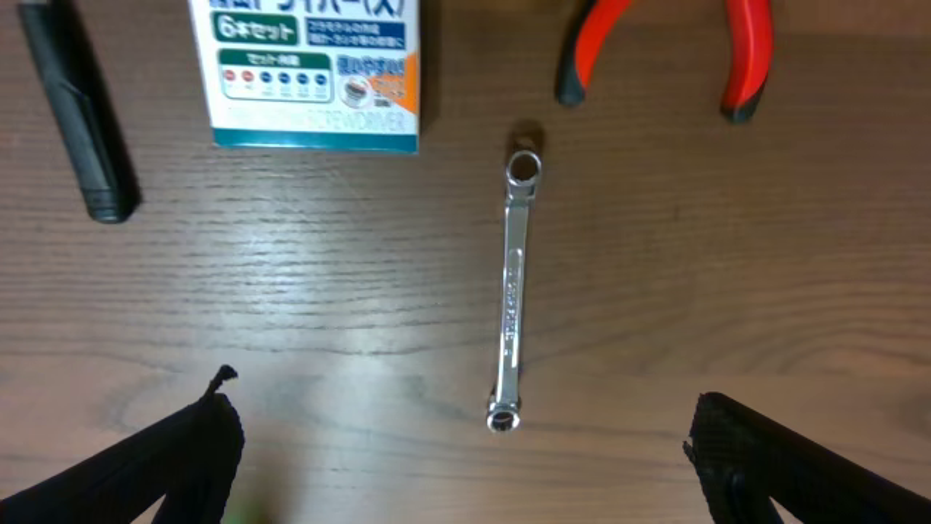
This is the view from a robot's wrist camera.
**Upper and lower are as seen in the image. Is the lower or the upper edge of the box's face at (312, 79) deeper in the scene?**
Lower.

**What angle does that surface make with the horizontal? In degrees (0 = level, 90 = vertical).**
1°.

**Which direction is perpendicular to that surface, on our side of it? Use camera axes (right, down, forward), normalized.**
[0.06, 0.49, -0.87]

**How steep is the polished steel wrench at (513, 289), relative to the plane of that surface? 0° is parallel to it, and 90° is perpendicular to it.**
6°.

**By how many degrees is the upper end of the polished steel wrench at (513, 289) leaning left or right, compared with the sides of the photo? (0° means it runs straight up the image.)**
Right by 3°.

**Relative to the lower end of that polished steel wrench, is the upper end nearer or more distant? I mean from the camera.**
Nearer.

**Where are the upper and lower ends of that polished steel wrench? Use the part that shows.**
(520, 150) and (505, 432)

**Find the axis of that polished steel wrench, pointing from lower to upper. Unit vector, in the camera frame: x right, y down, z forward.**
[0.01, -0.92, -0.40]

